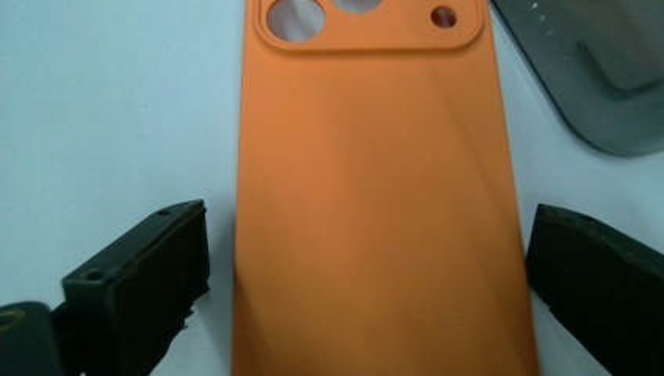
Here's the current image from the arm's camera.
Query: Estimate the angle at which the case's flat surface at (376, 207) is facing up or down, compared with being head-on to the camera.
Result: 8° up
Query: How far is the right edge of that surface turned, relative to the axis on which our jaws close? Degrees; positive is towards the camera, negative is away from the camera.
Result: 0
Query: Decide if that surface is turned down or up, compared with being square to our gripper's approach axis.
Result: up
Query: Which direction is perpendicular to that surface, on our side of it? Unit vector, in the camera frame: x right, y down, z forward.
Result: (0.00, -0.20, -0.98)
